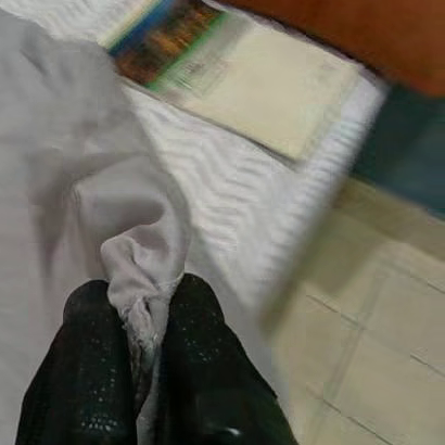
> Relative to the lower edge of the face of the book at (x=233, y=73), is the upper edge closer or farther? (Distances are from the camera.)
farther
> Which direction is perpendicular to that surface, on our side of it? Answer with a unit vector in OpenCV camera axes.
x=0.25, y=-0.58, z=-0.78
